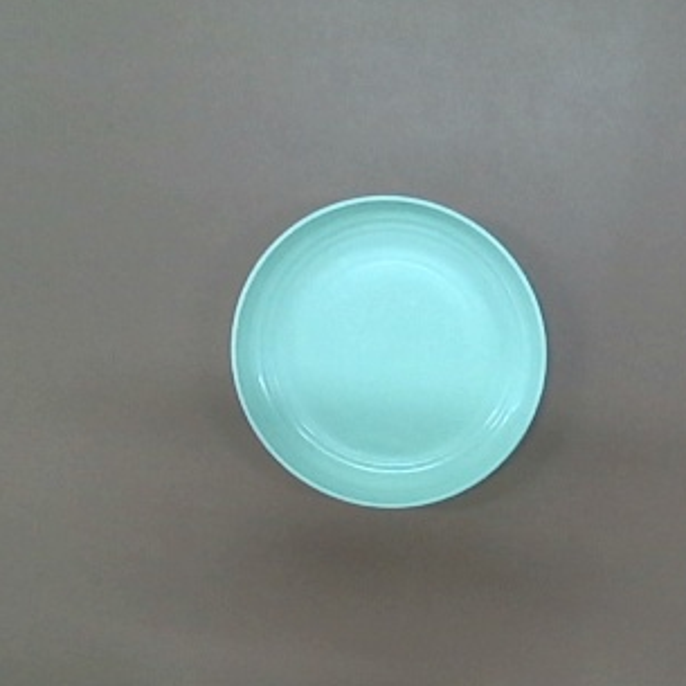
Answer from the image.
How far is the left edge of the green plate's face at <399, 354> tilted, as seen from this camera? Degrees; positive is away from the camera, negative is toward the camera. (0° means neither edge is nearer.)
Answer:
4
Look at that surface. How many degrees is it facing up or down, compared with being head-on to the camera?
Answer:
8° down
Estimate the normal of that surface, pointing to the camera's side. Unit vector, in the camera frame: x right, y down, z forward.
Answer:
[-0.14, 0.13, -0.98]
